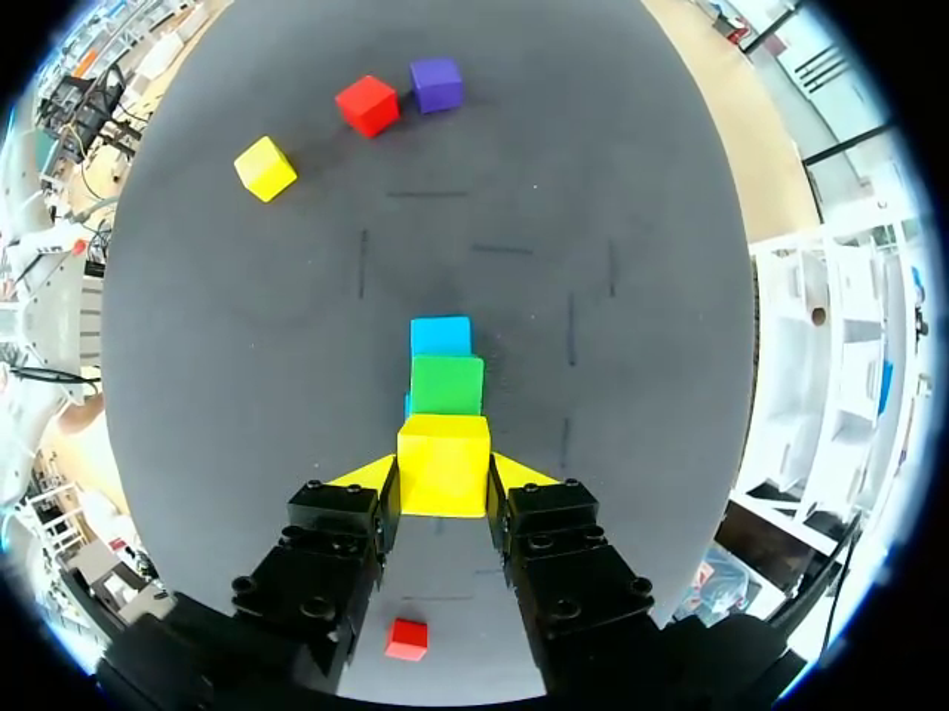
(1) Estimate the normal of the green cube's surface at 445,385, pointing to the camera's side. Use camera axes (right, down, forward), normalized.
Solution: [0.08, 0.09, -0.99]
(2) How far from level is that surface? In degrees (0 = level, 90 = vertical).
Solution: 2°
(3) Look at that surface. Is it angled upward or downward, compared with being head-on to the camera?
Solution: Down
